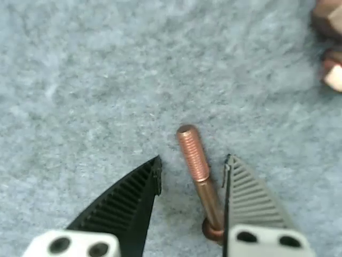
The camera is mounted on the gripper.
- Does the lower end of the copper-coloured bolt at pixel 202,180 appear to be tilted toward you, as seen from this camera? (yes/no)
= No
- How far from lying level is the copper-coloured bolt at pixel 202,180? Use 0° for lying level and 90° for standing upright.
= 4 degrees
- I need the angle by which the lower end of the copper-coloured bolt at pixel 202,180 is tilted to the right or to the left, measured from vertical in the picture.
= To the right by 17 degrees
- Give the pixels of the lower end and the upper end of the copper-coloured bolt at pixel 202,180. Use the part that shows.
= 221,242 and 185,125
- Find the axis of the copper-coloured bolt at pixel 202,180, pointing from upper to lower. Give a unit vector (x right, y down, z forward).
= (0.28, 0.83, 0.47)
